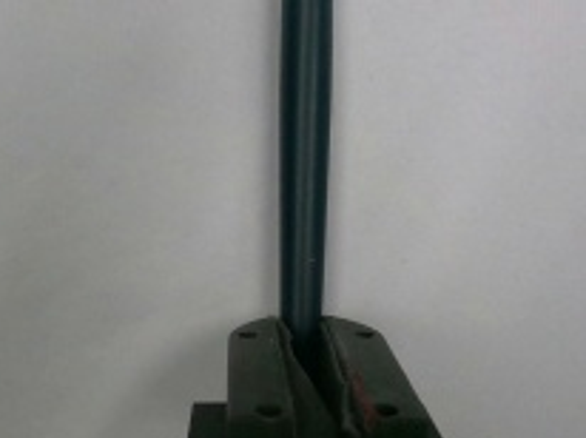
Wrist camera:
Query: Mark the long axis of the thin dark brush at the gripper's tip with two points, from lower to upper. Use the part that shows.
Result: (300, 345) and (307, 0)
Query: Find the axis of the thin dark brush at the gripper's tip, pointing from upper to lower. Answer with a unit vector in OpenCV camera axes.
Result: [-0.01, 1.00, 0.01]
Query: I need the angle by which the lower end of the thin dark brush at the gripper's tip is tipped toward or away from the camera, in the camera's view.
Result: 3° toward the camera
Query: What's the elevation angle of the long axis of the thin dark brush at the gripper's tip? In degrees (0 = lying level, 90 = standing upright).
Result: 2°
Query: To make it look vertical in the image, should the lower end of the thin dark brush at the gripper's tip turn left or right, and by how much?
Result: turn it 1° right
